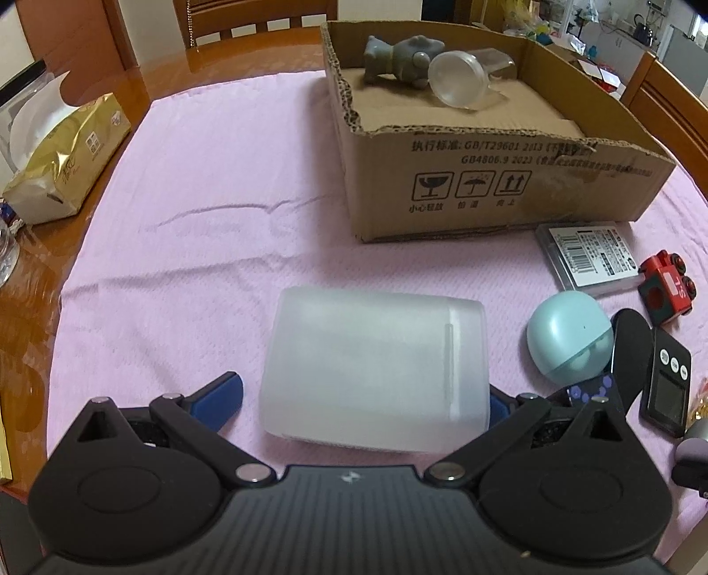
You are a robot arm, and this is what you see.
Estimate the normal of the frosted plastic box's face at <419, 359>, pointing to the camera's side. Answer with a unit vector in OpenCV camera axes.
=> [0.02, -0.48, -0.88]
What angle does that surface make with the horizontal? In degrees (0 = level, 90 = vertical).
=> 2°.
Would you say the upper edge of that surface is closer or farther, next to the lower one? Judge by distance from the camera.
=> Farther.
